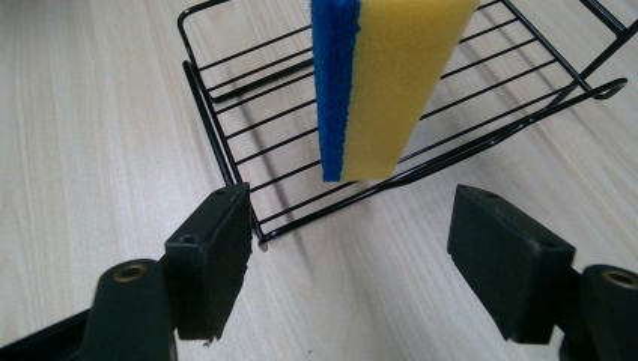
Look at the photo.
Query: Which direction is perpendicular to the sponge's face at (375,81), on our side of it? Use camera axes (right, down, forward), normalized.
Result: (0.03, 0.93, -0.36)
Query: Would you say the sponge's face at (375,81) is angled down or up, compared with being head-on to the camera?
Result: Down
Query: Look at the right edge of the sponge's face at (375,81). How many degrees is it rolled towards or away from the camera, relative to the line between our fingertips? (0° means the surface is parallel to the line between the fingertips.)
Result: Away from the camera by 2°
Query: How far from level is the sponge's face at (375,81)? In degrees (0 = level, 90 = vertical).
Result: 89°
